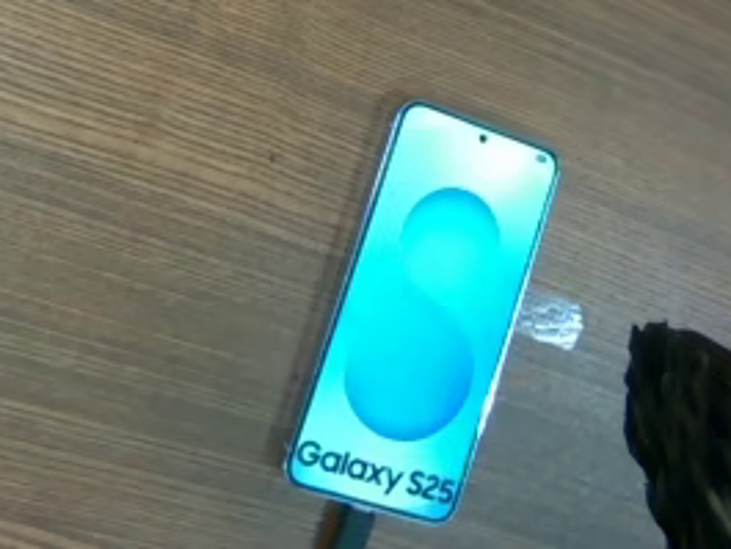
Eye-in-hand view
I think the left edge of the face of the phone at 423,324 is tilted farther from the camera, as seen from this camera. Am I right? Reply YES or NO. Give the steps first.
Normal (right, down, forward): (0.35, 0.18, -0.92)
Result: NO

